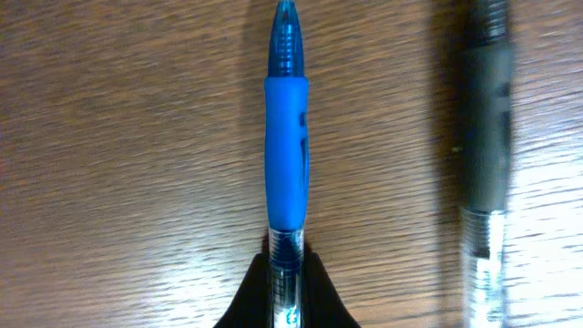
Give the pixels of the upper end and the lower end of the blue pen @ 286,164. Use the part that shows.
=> 286,0 and 286,327
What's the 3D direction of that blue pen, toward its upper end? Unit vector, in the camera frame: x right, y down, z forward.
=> [0.00, -0.98, -0.21]
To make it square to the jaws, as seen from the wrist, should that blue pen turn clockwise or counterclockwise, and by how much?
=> 0 degrees
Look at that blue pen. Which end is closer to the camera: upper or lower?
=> upper
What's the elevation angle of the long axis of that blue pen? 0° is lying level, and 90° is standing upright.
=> 6 degrees
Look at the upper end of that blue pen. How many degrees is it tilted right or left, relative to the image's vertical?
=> 0 degrees
